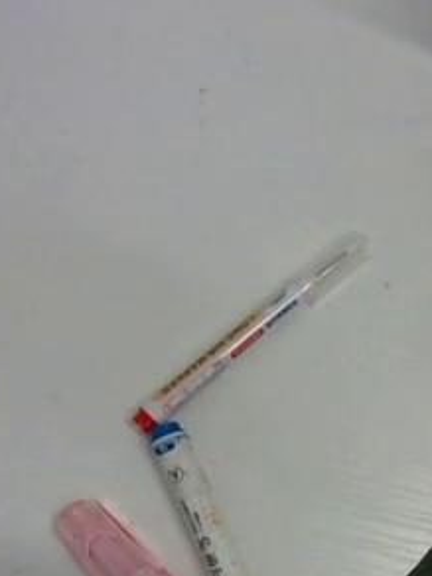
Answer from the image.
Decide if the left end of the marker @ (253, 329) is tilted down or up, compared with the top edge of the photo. Down.
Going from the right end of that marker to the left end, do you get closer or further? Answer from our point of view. Closer.
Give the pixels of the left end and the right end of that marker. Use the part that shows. (135, 423) and (367, 239)
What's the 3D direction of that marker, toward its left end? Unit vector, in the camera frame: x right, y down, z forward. x=-0.75, y=0.59, z=-0.28
